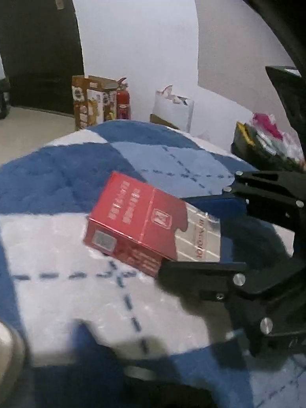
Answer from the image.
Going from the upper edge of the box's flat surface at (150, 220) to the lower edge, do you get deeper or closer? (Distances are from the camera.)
Closer.
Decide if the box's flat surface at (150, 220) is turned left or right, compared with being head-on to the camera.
Right.
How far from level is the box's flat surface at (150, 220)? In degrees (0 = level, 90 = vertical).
1°.
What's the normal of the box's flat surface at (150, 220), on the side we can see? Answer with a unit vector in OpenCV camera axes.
x=0.34, y=-0.74, z=-0.58
